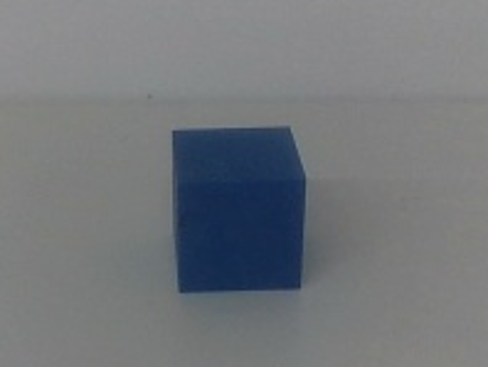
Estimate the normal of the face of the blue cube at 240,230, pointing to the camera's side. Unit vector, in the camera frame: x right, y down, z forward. x=0.04, y=0.58, z=-0.81
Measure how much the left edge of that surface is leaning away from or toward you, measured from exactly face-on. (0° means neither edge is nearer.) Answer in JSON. {"direction": "toward", "degrees": 3}
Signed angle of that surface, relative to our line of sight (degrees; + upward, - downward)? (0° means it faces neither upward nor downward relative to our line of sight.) -38
